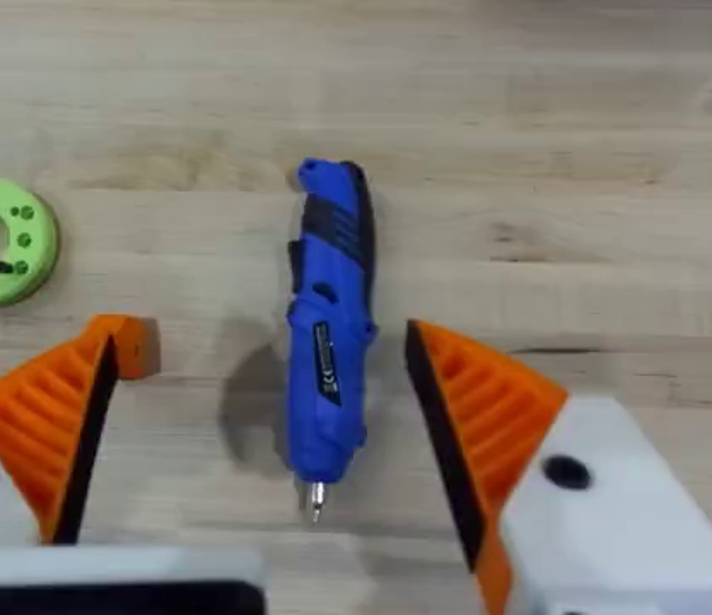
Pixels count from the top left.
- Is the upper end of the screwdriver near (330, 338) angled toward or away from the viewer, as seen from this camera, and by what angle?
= 8 deg away from the viewer
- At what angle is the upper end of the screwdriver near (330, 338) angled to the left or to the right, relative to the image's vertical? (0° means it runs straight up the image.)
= 3 deg to the right
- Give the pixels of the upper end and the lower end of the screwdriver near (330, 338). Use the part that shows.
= (340, 160) and (319, 522)
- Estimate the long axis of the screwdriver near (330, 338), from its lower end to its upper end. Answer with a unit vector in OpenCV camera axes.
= (0.05, -0.98, 0.17)
